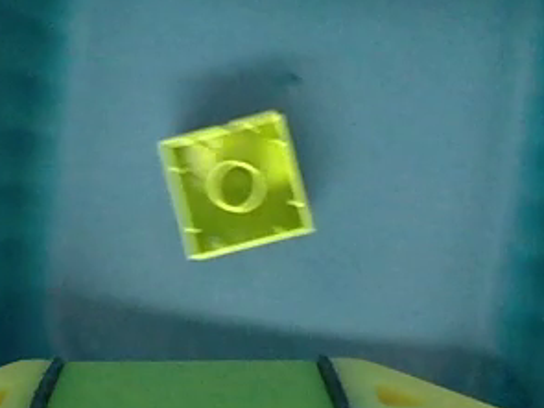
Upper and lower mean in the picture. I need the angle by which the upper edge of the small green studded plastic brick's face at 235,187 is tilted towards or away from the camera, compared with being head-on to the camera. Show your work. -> Normal (right, down, forward): [-0.02, 0.13, -0.99]
Result: 6 deg towards the camera
